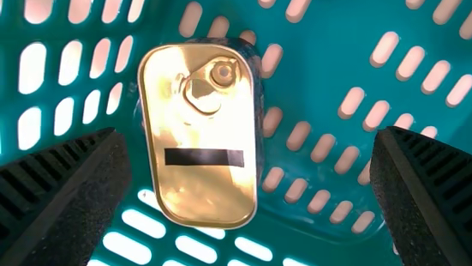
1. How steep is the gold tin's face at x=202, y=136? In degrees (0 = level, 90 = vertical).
4 degrees
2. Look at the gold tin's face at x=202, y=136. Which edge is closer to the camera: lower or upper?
Upper
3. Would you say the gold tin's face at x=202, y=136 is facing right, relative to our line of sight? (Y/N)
N
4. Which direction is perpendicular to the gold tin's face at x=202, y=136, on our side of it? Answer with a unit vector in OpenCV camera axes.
[-0.24, 0.39, -0.89]
